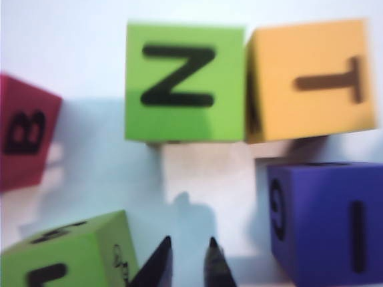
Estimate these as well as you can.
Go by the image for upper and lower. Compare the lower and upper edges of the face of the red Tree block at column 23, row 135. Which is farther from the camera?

the lower edge

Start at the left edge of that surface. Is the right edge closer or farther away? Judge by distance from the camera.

farther away

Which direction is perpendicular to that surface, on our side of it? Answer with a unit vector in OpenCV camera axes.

[0.97, 0.22, -0.04]

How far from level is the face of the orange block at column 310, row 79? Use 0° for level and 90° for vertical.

1°

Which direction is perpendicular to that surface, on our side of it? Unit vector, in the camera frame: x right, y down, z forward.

[-0.03, 0.03, -1.00]

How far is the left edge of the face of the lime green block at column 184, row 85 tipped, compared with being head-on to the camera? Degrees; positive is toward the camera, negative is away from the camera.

-3

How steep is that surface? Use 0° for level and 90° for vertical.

1°

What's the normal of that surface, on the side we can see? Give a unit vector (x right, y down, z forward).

[-0.03, 0.03, -1.00]

